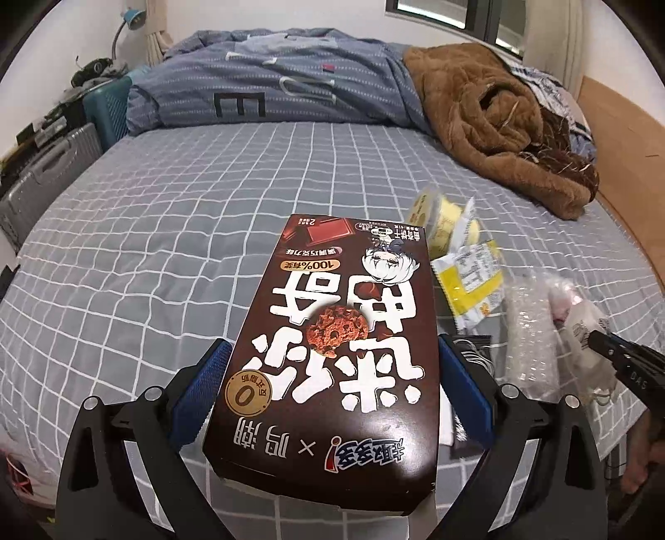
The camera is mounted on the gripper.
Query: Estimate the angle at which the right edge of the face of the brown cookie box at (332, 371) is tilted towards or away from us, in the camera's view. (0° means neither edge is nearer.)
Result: 0°.
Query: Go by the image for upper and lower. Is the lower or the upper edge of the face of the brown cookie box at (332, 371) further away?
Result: Upper.
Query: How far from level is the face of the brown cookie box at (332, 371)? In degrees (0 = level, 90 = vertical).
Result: 6°.
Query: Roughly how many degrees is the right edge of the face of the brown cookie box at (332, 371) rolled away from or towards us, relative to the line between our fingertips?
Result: Towards by 2°.
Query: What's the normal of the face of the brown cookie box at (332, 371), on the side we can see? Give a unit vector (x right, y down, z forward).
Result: (-0.01, -0.70, -0.71)
